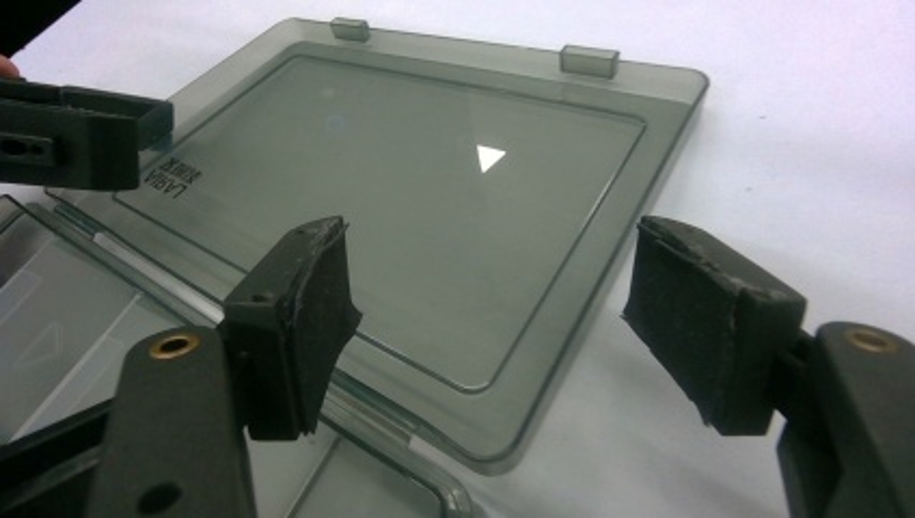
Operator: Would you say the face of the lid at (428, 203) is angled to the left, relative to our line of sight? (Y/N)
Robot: Y
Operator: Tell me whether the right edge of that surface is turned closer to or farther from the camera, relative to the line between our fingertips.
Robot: closer to the camera
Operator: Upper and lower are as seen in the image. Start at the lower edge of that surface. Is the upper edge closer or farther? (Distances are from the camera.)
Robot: farther
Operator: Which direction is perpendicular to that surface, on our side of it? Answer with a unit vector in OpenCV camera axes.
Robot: [-0.26, -0.50, -0.83]
